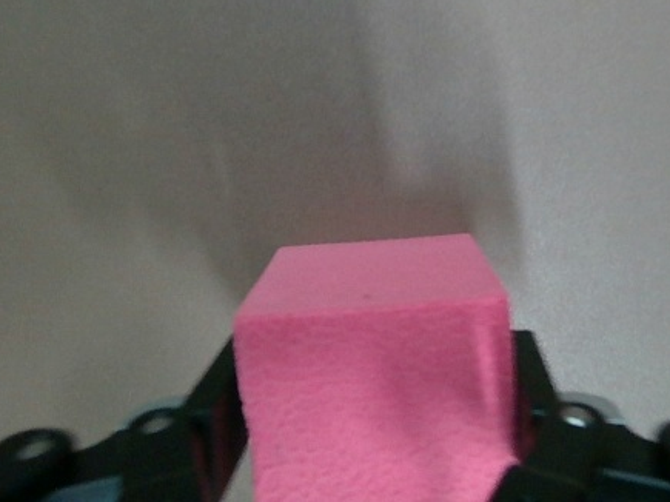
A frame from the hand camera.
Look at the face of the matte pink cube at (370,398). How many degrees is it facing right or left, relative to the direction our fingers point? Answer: Right by 4 deg
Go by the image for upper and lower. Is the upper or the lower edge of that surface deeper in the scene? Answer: Lower
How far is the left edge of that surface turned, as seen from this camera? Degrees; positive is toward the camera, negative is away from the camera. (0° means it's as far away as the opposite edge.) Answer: 0
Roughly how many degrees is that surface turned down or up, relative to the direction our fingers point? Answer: Up by 3 deg
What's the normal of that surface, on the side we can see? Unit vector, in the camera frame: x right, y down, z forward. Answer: (-0.06, 0.25, -0.97)
